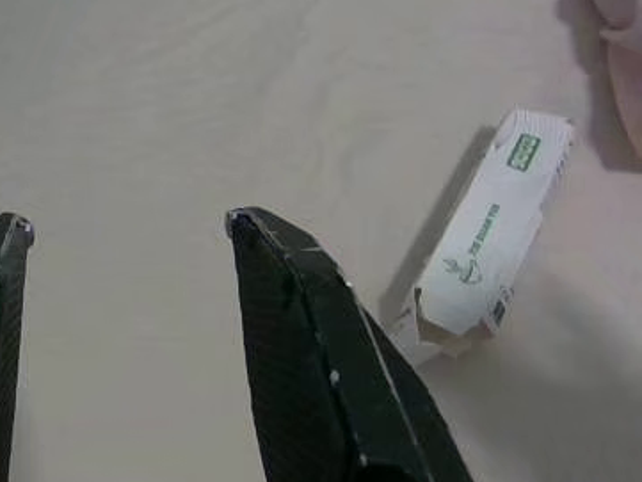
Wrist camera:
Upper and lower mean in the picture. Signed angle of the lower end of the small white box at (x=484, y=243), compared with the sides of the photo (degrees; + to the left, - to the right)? 25
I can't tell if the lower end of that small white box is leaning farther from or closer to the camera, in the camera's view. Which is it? Closer to the camera
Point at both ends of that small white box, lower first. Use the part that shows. (x=424, y=368) and (x=545, y=112)
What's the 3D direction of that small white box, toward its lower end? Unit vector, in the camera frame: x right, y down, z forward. x=-0.44, y=0.77, z=-0.46
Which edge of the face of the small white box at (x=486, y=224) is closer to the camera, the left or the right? The left edge
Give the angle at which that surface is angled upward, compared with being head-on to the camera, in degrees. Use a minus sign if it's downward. 31
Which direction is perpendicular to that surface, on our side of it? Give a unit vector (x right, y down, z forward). x=0.12, y=-0.48, z=-0.87
